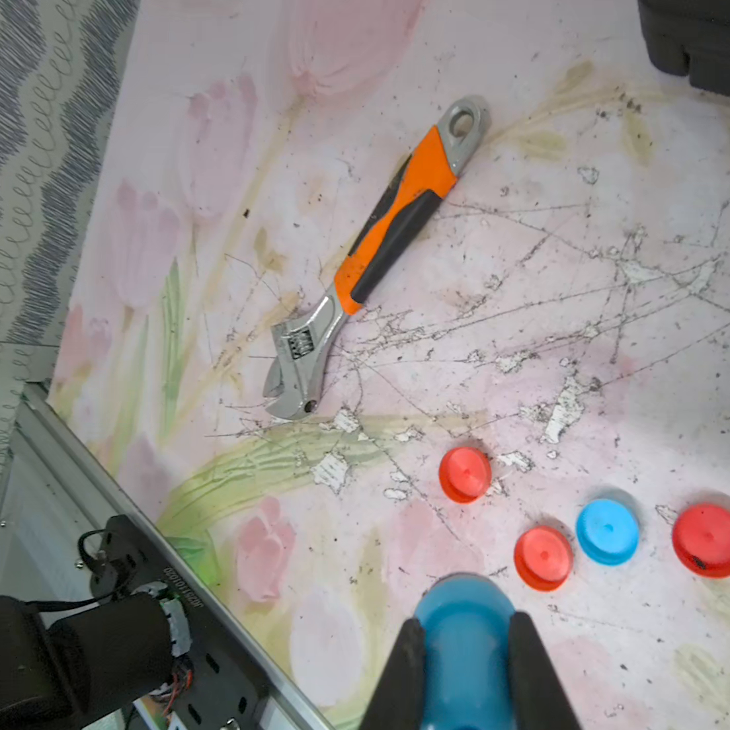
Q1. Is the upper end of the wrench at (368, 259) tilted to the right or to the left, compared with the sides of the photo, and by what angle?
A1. 35 degrees to the right

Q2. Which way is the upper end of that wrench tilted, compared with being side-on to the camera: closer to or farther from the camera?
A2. closer to the camera

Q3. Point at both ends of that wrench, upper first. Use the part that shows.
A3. (481, 98) and (263, 409)

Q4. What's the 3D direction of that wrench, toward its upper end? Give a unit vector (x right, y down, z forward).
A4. x=0.57, y=-0.70, z=-0.43

